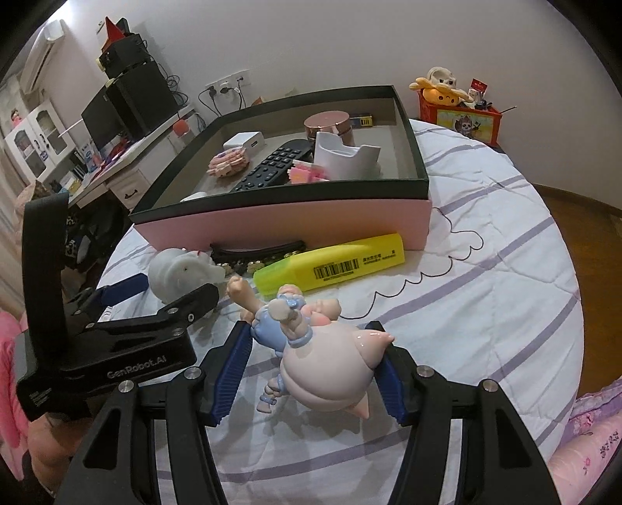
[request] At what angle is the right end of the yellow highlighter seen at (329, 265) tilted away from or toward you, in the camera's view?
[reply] 4° toward me
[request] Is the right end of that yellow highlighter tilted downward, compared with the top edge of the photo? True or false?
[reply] False
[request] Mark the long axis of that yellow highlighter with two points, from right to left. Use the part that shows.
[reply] (404, 249) and (254, 282)
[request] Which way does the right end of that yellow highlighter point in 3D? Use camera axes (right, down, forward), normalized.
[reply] (0.97, -0.22, -0.12)
